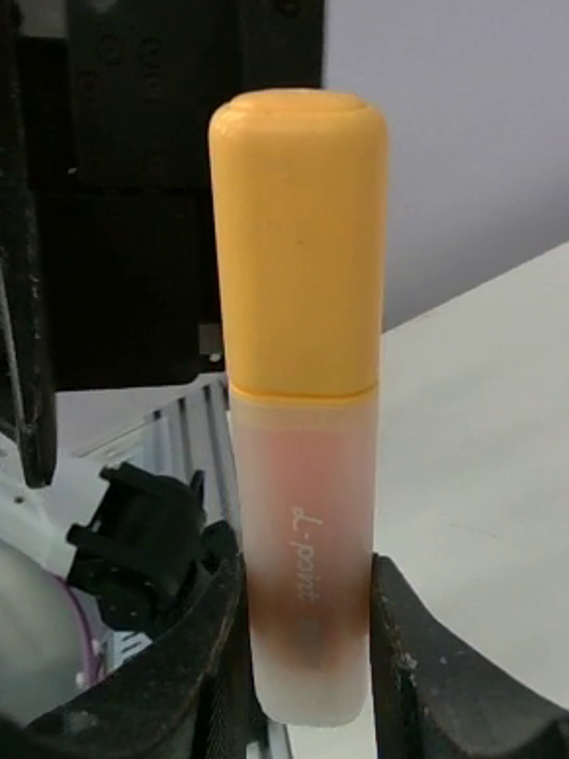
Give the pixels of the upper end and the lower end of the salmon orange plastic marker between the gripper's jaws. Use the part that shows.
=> [303, 90] and [303, 725]
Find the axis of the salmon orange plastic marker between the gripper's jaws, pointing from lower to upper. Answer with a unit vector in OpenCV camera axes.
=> (-0.01, -0.92, -0.40)
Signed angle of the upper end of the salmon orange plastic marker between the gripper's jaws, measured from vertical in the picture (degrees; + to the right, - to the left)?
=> 0
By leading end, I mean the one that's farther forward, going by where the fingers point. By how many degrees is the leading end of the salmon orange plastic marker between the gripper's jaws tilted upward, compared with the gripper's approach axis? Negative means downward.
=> 71
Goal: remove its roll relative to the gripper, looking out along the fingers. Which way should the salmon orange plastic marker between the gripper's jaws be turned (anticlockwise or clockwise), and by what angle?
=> Turn it 1 degree anticlockwise.
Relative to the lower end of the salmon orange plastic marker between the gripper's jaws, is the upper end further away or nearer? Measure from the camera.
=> Nearer.
